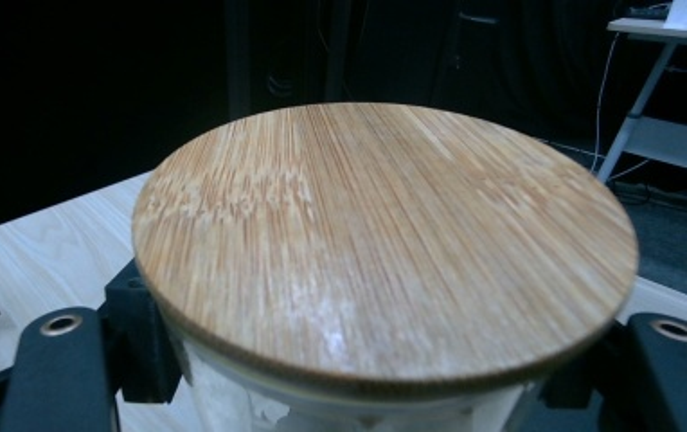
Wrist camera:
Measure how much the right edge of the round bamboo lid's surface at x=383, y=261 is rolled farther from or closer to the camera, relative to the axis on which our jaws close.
1 degree closer to the camera
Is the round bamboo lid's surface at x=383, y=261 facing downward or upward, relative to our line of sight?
upward
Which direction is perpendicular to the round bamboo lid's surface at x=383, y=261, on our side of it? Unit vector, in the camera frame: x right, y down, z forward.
x=0.05, y=-0.82, z=-0.57
